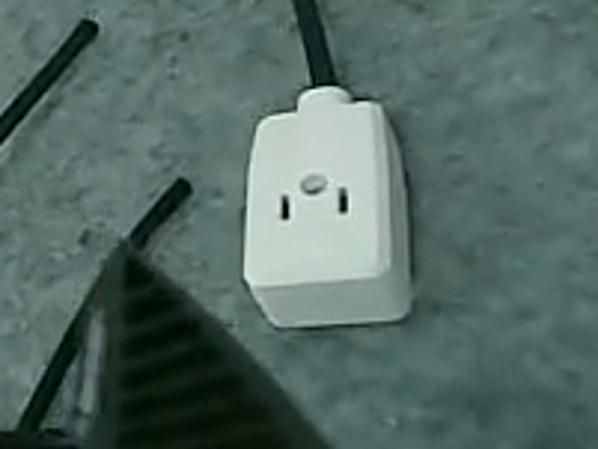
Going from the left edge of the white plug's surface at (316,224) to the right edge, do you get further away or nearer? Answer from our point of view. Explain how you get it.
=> Normal (right, down, forward): (-0.28, -0.58, -0.77)
Result: nearer
